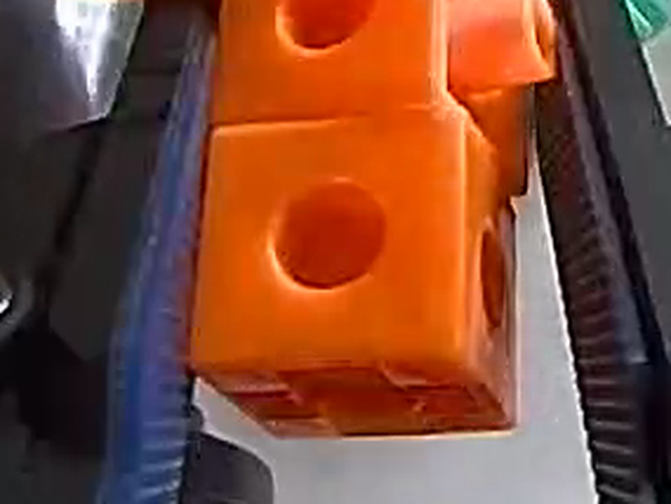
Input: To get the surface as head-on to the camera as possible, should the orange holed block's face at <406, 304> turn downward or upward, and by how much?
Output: Turn it 19° down
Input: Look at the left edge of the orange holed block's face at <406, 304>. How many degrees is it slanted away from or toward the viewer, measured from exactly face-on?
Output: 6° away
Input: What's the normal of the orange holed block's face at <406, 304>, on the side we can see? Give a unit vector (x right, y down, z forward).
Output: x=-0.15, y=-0.36, z=-0.92
